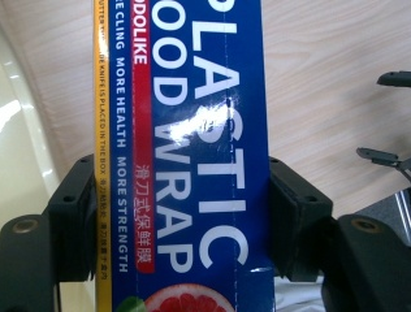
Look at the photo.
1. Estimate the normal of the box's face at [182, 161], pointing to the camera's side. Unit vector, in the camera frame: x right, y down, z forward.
x=0.27, y=-0.12, z=-0.96
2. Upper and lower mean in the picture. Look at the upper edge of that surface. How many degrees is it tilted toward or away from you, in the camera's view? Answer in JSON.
{"direction": "away", "degrees": 6}
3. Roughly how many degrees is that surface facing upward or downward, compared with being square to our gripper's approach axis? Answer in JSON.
{"direction": "up", "degrees": 24}
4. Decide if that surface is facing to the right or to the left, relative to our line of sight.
Right.
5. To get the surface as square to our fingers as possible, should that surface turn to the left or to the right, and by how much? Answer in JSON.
{"turn": "left", "degrees": 5}
